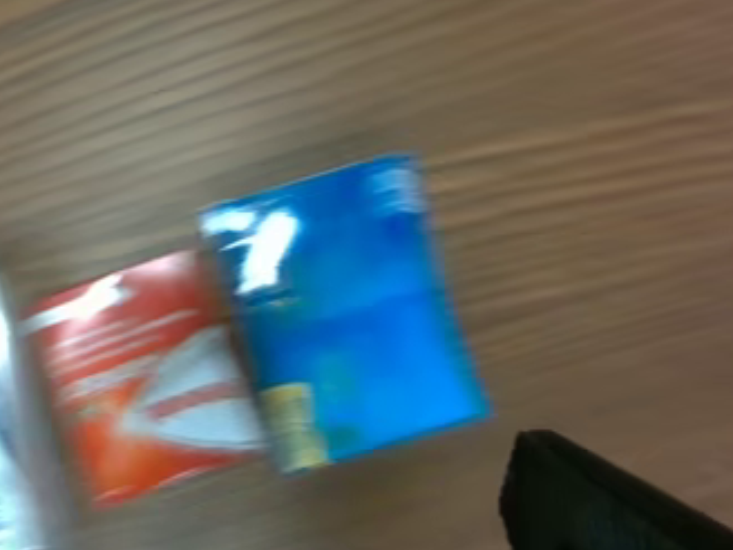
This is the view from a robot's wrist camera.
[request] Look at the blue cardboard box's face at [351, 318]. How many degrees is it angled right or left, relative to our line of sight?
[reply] Right by 14°
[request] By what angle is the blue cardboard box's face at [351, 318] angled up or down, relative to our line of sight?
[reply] Down by 5°
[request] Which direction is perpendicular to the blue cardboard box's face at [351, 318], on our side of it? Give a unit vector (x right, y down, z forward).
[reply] x=0.26, y=0.02, z=-0.97
